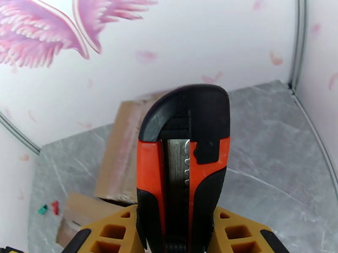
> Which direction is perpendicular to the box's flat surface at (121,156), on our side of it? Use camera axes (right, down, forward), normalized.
(-0.32, -0.59, -0.74)
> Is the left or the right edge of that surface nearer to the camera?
right
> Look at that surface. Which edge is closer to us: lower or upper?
lower
